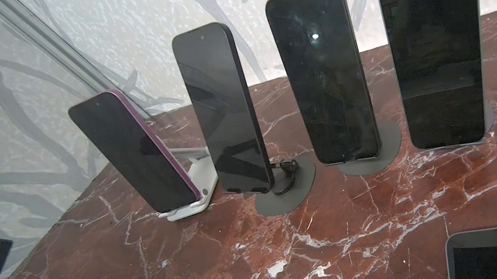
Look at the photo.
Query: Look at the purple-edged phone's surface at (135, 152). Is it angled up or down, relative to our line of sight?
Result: Down.
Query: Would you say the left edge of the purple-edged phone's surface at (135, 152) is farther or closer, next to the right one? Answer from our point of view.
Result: Farther.
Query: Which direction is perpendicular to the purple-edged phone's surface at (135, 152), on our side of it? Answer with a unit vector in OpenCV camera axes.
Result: (-0.38, 0.42, -0.82)
